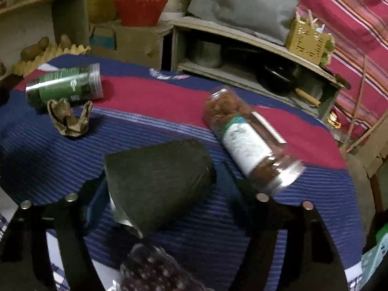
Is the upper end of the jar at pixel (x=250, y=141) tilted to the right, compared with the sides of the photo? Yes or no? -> No
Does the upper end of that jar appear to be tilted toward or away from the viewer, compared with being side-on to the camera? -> Away from the viewer
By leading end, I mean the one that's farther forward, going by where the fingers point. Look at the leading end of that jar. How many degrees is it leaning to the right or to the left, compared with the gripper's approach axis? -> To the left by 20°
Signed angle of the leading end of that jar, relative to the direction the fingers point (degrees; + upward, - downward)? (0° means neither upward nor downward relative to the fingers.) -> 27
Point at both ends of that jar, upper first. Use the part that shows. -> (x=211, y=95) and (x=285, y=190)
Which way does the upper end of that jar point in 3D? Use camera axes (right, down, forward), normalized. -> [-0.41, -0.73, 0.54]
